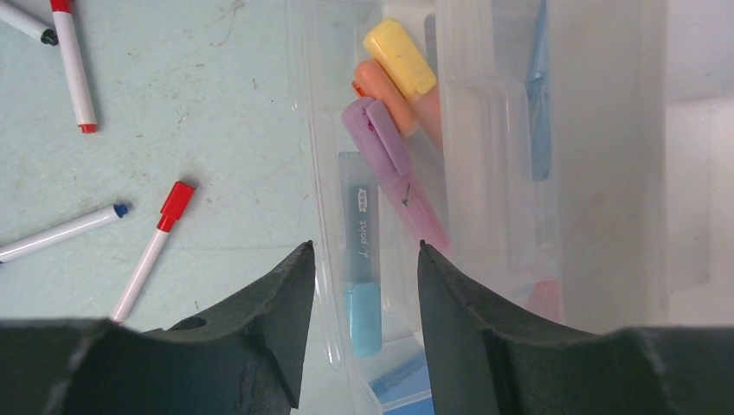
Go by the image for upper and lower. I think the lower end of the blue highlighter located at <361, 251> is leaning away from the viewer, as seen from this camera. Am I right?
Yes.
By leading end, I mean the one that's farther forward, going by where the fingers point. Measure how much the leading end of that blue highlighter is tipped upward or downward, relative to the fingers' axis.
44° up.
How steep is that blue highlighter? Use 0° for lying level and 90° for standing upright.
0°.
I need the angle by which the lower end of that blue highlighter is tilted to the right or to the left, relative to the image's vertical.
3° right.
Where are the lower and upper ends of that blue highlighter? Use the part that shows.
<366, 356> and <356, 151>
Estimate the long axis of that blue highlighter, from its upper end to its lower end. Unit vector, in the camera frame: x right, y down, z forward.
[0.05, 0.99, 0.09]
